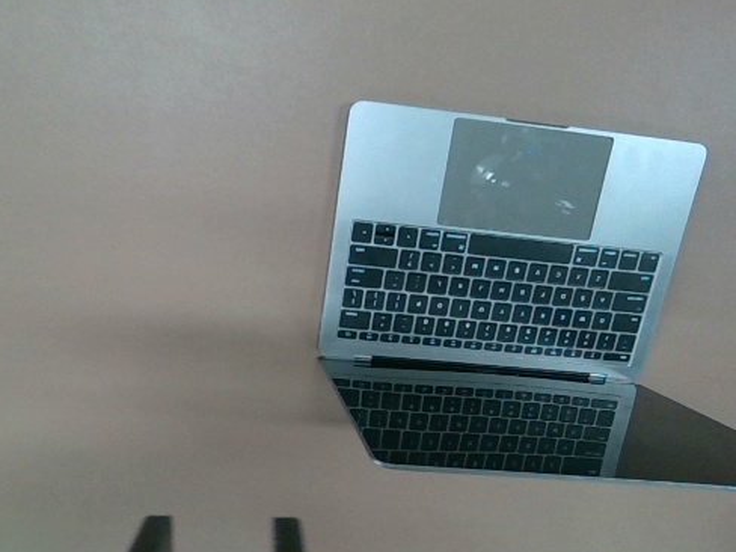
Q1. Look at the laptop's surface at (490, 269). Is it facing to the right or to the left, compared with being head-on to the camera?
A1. right

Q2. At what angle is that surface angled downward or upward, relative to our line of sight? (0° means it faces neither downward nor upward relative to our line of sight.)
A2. 11° down

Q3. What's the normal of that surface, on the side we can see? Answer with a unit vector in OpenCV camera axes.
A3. x=0.24, y=0.18, z=-0.95

